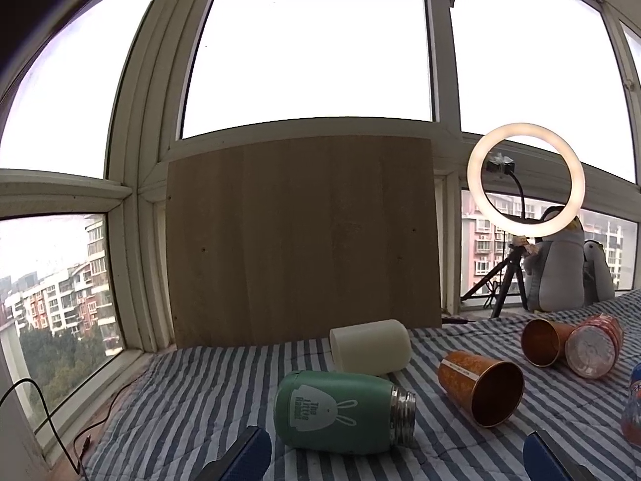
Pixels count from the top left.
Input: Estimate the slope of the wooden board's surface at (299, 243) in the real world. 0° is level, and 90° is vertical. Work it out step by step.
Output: Normal (right, down, forward): [0.01, -0.11, -0.99]
Up: [-0.07, -1.00, -0.04]
Result: 82°.
